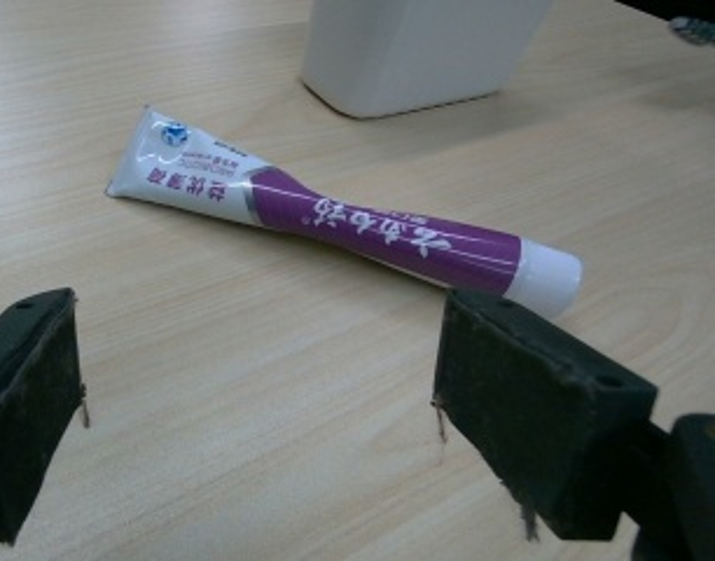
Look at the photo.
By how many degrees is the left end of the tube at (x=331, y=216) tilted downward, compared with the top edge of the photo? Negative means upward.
-18
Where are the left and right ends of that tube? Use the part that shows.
(x=118, y=149) and (x=576, y=295)
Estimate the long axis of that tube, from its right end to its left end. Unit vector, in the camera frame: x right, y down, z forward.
[-0.94, -0.33, -0.02]
